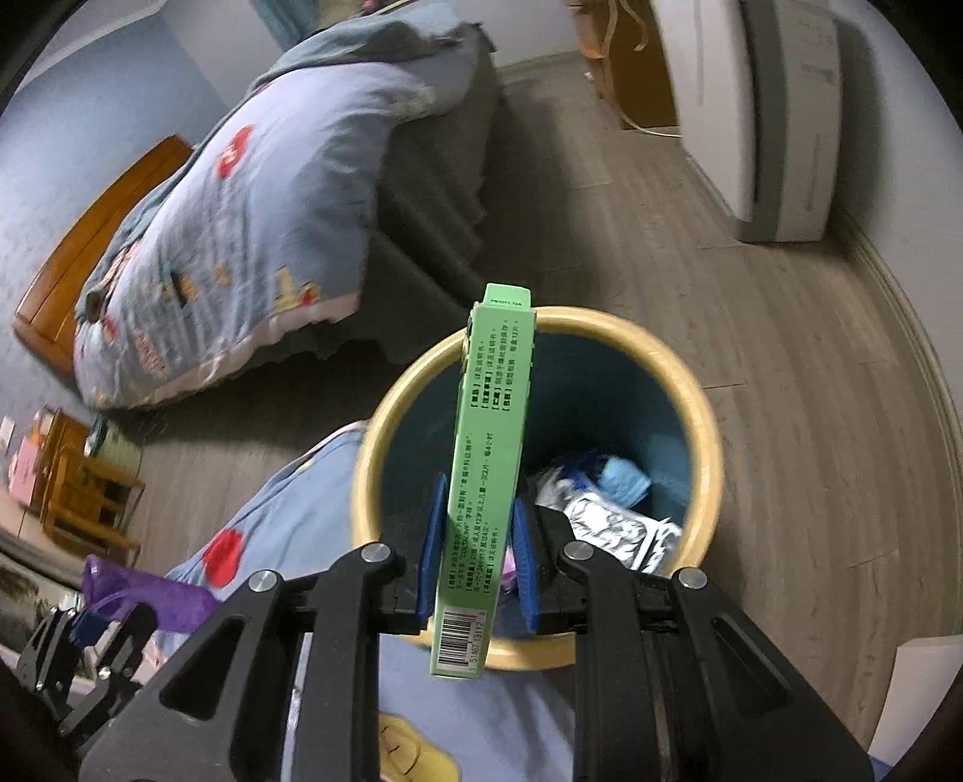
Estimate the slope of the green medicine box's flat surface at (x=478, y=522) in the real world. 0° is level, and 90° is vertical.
39°

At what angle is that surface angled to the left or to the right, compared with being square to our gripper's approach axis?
right by 1°

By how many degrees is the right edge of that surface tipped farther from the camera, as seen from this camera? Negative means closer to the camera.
2

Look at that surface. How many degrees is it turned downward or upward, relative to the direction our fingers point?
up by 13°

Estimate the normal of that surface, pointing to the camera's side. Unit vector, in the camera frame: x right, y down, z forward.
[0.04, 0.02, -1.00]

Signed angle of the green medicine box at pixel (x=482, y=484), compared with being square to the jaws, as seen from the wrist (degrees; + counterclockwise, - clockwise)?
-8

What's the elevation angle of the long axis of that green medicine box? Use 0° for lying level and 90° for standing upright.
27°

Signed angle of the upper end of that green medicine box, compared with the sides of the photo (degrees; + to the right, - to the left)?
8

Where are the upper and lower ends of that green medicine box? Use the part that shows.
(x=508, y=285) and (x=451, y=679)

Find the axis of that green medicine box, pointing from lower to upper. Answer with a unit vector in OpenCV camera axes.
[0.13, -0.99, -0.01]

